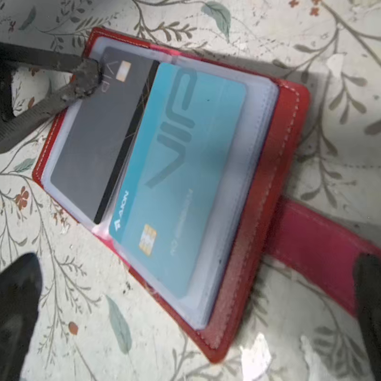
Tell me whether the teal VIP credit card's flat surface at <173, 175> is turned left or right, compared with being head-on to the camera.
left
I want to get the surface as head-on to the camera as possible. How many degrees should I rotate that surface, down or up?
turn it down by 3°
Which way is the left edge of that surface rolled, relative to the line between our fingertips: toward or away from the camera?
away from the camera
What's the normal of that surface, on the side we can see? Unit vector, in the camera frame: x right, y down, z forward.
(-0.61, 0.00, -0.79)
